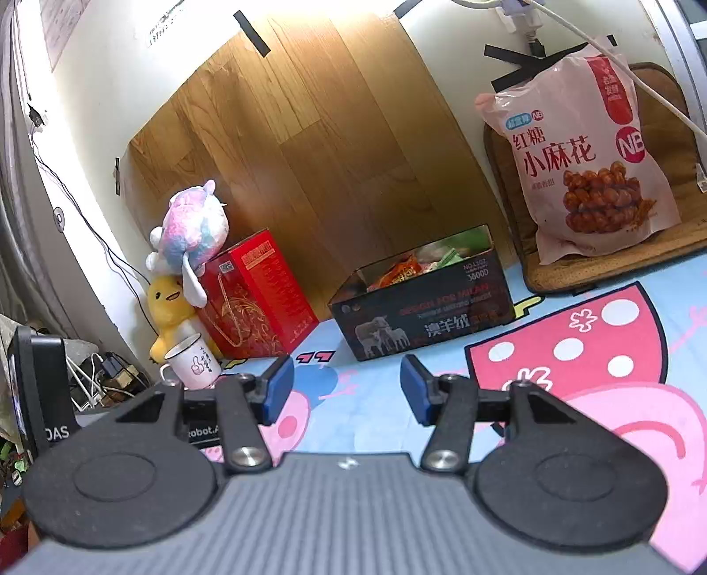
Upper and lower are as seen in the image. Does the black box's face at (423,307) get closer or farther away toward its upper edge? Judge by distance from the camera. Closer.
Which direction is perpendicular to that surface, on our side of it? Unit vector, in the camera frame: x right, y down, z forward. [-0.30, 0.39, -0.87]
